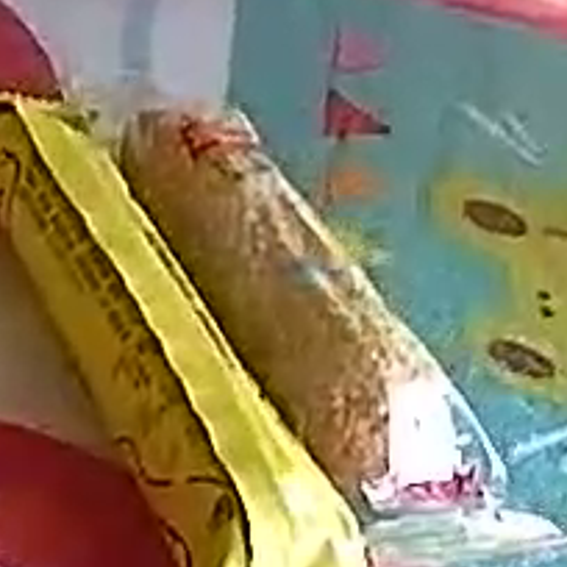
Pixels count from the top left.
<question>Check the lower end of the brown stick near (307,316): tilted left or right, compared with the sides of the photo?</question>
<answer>Right</answer>
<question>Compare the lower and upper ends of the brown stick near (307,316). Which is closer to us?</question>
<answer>The lower end</answer>
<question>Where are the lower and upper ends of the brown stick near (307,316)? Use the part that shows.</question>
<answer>(461,535) and (145,103)</answer>
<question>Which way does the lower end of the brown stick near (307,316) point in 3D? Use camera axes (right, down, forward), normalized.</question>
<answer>(0.46, 0.60, -0.65)</answer>
